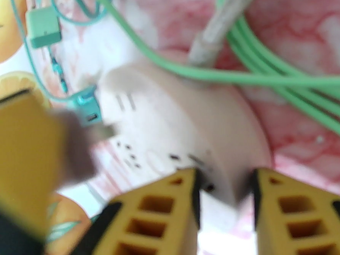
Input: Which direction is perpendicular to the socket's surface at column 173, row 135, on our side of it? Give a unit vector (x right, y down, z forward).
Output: (-0.72, 0.43, -0.55)
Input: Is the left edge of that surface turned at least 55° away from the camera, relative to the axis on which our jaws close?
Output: No.
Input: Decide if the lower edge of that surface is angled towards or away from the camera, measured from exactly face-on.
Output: Away from the camera.
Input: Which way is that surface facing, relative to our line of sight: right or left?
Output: Left.
